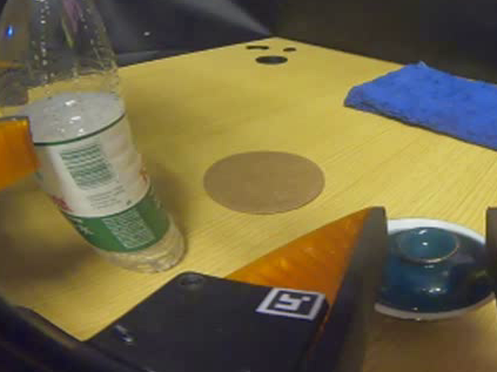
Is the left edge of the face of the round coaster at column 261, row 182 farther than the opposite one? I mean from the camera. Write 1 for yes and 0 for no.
1

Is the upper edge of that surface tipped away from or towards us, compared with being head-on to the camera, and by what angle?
Away from us by 51 degrees.

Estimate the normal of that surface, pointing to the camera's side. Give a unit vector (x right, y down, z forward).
(-0.15, -0.76, -0.63)

